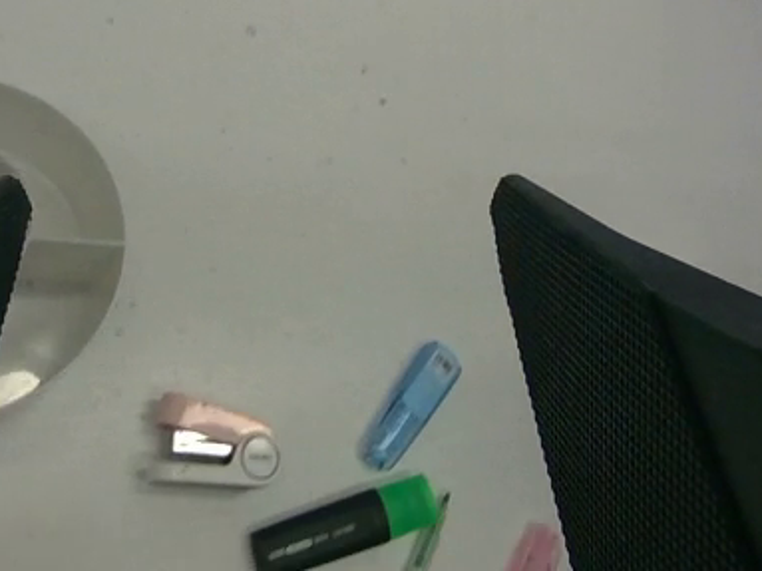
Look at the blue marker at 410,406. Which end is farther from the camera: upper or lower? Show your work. Ends: lower 368,466; upper 449,348
Axis, upper to lower (right, down, forward): x=-0.56, y=0.69, z=-0.47
Result: upper
